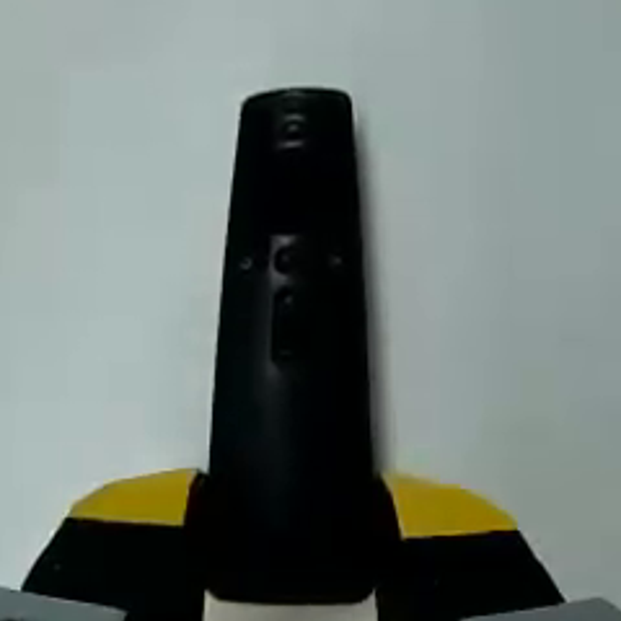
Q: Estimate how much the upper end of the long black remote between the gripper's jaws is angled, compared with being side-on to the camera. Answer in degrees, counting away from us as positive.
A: 21
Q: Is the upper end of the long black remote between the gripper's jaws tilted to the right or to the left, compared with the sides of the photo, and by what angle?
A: Right by 2 deg.
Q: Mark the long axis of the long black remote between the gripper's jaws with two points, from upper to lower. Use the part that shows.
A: (302, 89) and (285, 603)
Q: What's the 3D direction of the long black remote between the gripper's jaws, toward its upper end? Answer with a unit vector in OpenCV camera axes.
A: x=0.02, y=-0.94, z=0.35
